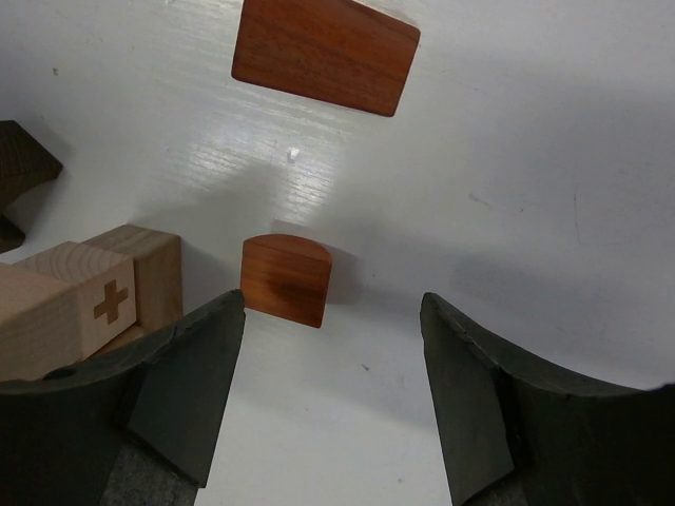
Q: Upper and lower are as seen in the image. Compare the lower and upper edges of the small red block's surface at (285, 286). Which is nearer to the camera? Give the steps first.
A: Normal (right, down, forward): (-0.24, 0.33, -0.91)
Result: Upper.
